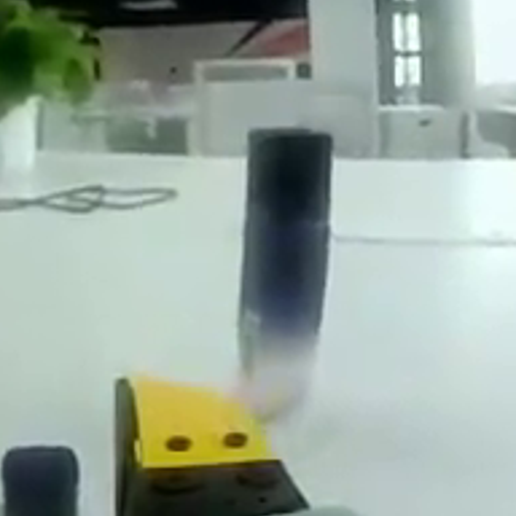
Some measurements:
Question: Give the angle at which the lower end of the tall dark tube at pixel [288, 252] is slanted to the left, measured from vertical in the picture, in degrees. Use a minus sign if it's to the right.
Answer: 4

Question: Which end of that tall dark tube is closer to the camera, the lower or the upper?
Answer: Upper.

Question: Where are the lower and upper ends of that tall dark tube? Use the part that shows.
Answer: [276, 374] and [292, 130]

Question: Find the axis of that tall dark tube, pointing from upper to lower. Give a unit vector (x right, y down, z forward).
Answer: [-0.04, 0.97, 0.25]

